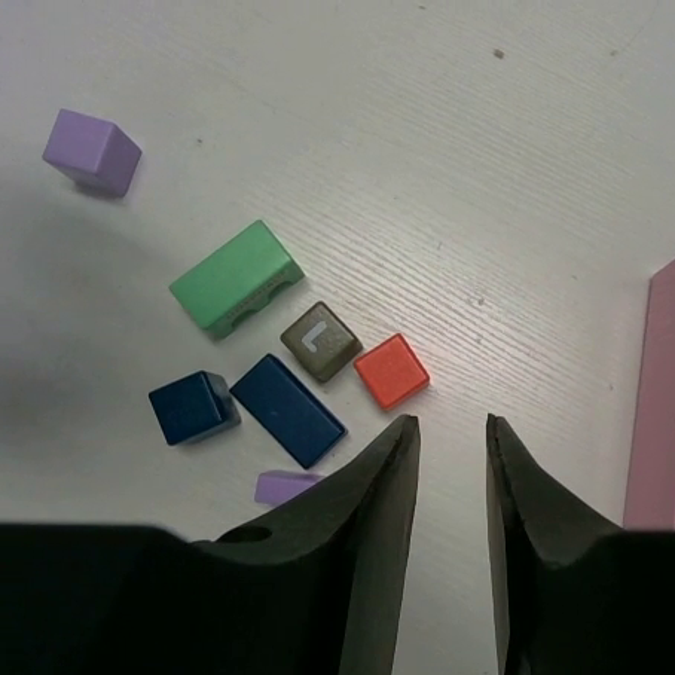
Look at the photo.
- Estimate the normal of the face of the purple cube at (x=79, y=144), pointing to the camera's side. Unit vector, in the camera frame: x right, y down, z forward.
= [-0.13, -0.19, -0.97]
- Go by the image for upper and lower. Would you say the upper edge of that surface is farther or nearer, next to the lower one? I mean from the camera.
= Farther.
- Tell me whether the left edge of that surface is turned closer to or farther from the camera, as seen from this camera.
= Farther from the camera.
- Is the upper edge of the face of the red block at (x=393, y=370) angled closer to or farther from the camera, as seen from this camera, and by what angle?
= 7° farther from the camera.
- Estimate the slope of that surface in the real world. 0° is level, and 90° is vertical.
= 1°.
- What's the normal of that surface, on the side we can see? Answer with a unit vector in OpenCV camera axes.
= [-0.14, -0.18, -0.97]
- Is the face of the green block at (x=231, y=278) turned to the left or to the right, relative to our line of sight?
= To the left.
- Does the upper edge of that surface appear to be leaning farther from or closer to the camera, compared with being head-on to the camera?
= Farther from the camera.
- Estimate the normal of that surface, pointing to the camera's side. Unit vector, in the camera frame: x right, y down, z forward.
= [-0.15, -0.16, -0.98]
